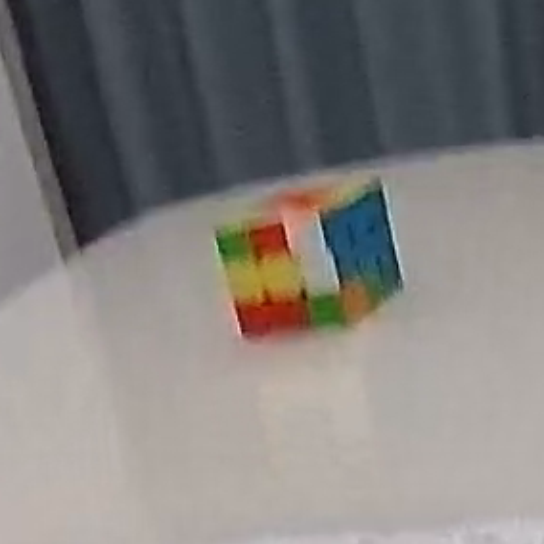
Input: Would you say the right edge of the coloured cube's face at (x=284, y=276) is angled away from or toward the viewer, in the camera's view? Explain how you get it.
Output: Normal (right, down, forward): [-0.43, 0.24, -0.87]
Result: toward
